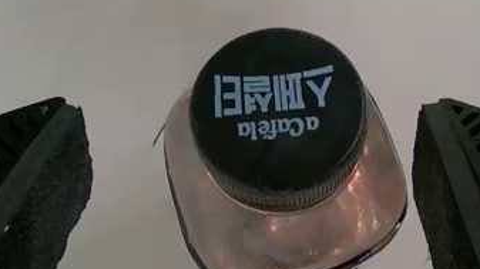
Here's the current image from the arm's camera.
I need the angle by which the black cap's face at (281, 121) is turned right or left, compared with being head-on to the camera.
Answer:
0 degrees
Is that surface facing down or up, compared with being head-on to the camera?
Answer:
Up
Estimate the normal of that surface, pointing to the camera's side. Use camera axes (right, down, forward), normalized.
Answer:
[-0.08, -0.28, -0.96]
